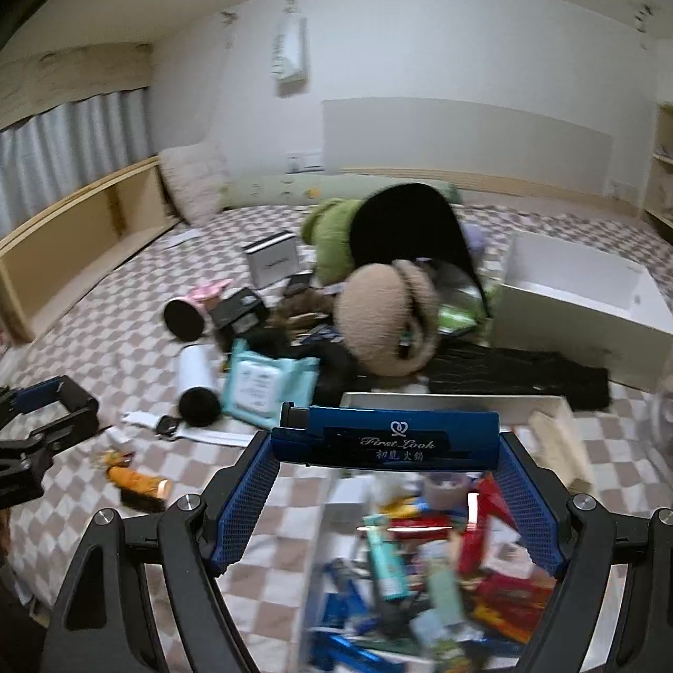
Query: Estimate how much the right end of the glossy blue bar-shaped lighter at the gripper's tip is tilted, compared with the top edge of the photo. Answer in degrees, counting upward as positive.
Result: -3
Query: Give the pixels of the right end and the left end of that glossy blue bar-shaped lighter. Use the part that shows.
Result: (500, 443) and (270, 433)
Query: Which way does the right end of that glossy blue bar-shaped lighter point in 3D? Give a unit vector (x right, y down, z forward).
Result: (0.98, 0.04, -0.17)
